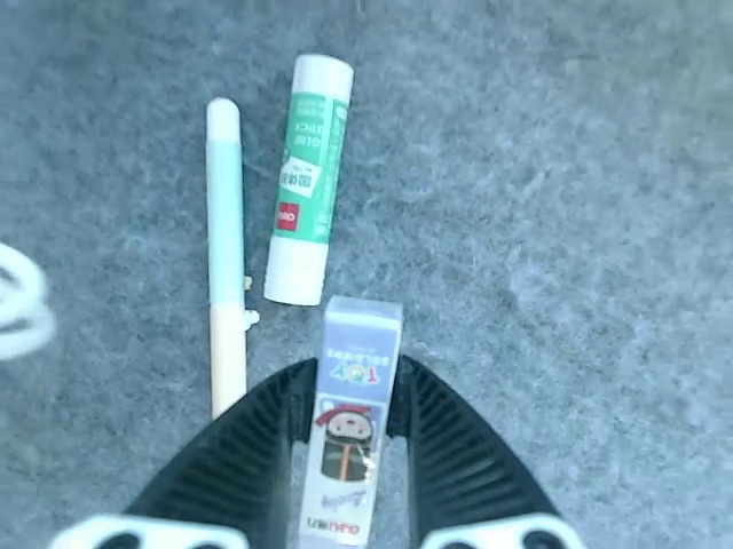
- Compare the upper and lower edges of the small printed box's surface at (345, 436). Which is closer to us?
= the upper edge
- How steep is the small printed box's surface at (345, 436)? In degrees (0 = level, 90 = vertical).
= 11°
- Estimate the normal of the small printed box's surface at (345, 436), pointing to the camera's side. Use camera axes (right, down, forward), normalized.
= (-0.11, 0.24, -0.97)
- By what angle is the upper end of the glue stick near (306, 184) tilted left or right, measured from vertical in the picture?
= right by 8°
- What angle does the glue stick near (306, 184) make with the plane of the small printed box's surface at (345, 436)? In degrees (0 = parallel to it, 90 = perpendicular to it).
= 10°
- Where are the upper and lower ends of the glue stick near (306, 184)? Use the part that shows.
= (324, 55) and (289, 303)
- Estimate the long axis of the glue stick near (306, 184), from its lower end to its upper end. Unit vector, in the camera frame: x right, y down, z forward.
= (0.15, -0.99, -0.08)
